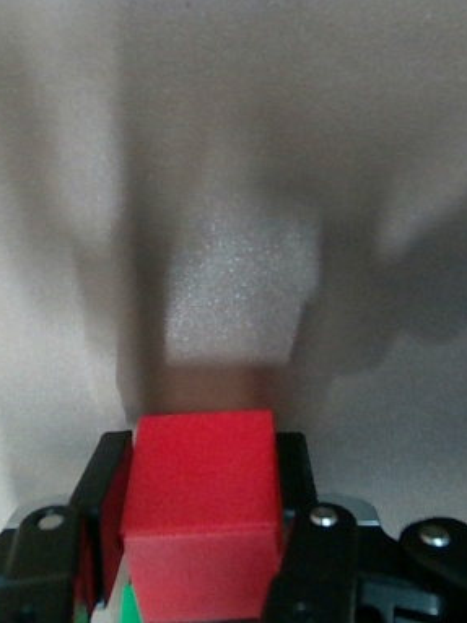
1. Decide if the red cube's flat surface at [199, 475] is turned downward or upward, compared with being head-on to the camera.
up
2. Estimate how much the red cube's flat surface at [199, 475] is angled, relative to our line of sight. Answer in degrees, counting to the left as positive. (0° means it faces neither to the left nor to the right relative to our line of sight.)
9
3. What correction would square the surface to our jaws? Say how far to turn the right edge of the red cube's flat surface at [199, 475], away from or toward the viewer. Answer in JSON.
{"turn": "away", "degrees": 4}
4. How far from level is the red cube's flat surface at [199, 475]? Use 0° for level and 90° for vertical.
85°
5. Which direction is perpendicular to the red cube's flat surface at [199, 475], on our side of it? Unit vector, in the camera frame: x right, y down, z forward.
(-0.09, -0.77, -0.63)
